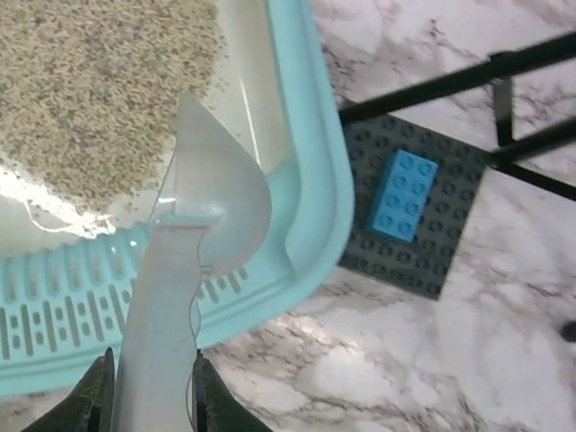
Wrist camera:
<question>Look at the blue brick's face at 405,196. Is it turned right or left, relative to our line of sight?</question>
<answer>right</answer>
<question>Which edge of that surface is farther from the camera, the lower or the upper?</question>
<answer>the upper edge</answer>
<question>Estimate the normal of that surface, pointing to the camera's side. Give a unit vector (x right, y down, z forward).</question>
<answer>x=0.24, y=-0.14, z=-0.96</answer>
